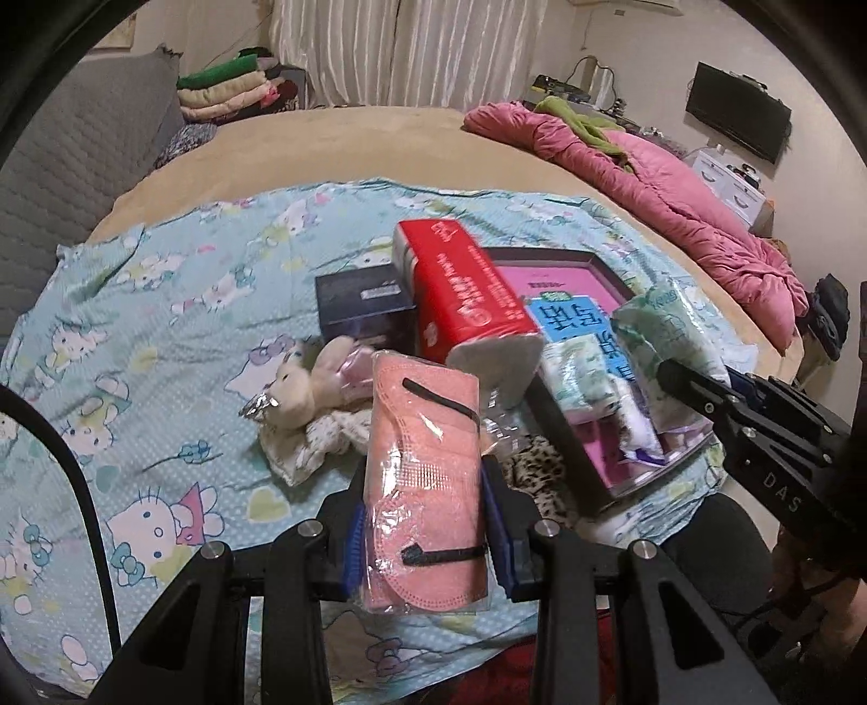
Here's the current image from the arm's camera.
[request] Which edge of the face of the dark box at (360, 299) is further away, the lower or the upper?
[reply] Upper.
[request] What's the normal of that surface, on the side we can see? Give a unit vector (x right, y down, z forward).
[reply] [0.06, -0.70, -0.71]
